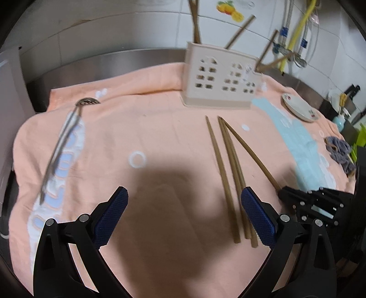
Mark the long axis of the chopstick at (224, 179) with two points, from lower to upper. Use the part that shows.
(237, 243) and (206, 115)
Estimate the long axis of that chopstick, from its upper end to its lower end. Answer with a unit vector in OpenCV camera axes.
[0.06, 0.75, -0.66]
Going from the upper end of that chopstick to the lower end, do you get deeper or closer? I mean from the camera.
closer
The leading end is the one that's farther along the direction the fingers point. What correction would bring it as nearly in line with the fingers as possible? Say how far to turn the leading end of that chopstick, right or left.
turn it right by 4 degrees
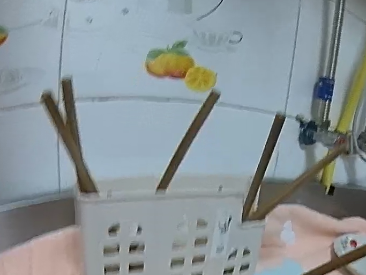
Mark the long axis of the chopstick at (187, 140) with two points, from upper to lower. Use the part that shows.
(216, 91) and (159, 192)
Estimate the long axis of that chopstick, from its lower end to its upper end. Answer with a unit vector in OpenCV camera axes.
[0.43, -0.83, -0.35]
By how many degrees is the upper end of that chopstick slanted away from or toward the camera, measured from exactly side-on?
toward the camera by 21 degrees
